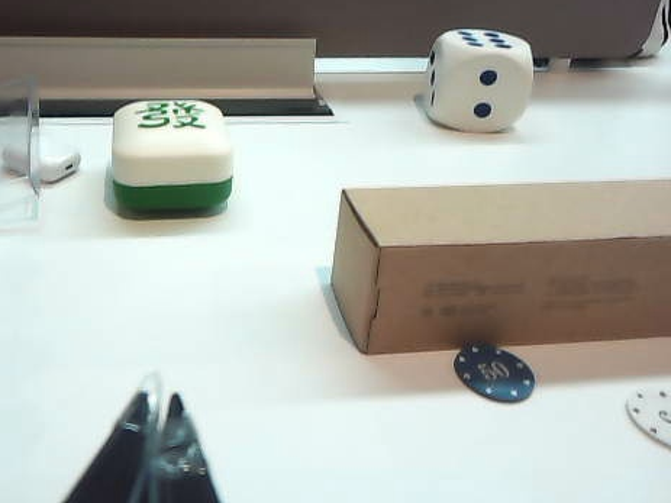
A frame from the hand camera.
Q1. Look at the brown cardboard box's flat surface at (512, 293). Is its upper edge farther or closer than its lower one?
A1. closer

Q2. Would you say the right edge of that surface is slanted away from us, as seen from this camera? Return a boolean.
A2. true

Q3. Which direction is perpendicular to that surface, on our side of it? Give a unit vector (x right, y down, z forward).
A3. [0.29, 0.50, -0.82]

